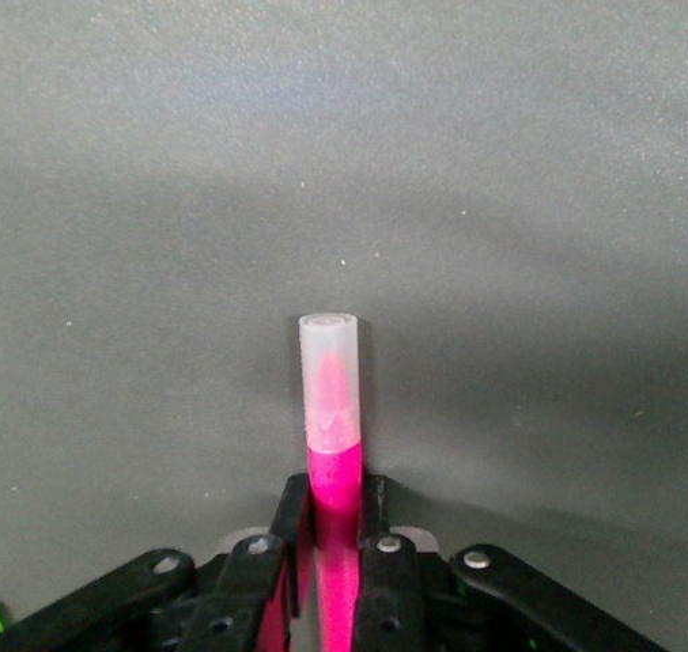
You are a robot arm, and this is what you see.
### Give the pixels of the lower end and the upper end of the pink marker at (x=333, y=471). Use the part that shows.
(x=340, y=651) and (x=328, y=314)

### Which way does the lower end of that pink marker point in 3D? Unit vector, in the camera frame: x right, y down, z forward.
[0.03, 0.99, 0.16]

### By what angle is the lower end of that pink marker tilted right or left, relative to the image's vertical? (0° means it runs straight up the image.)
Right by 2 degrees.

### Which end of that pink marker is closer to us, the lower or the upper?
Upper.

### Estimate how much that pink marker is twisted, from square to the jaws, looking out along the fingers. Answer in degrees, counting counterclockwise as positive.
0

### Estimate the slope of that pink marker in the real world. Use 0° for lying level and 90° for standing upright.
6 degrees.

